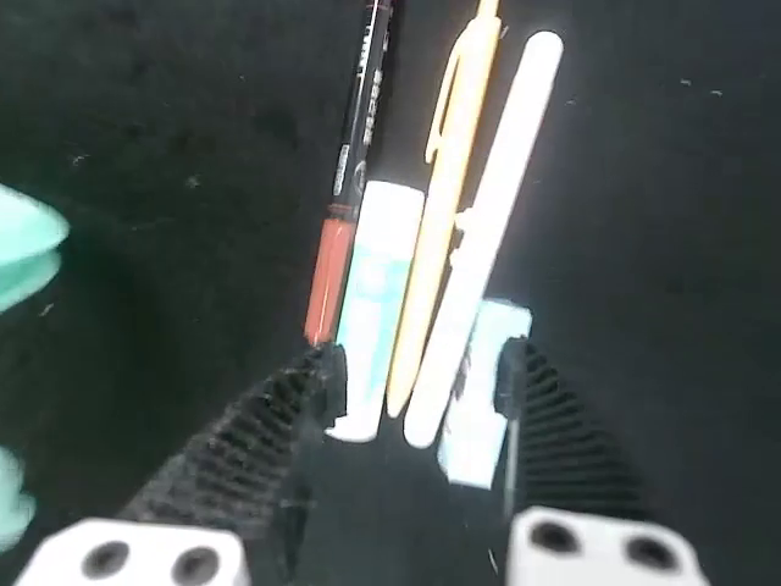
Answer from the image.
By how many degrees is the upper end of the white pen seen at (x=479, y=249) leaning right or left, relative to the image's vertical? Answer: Right by 18 degrees
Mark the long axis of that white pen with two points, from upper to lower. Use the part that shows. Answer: (x=552, y=32) and (x=414, y=446)
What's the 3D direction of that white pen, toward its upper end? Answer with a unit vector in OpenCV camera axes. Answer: (0.31, -0.95, -0.06)
